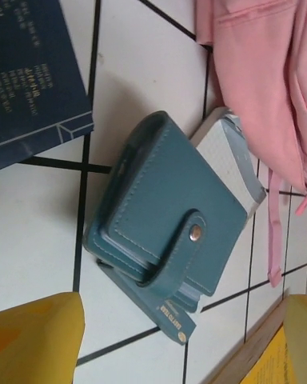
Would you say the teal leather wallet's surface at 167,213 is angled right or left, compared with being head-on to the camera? right
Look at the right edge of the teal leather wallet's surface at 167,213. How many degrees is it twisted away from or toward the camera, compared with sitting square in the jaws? away by 49 deg
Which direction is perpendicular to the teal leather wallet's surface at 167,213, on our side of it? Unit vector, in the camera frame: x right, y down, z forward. (0.69, 0.11, -0.71)
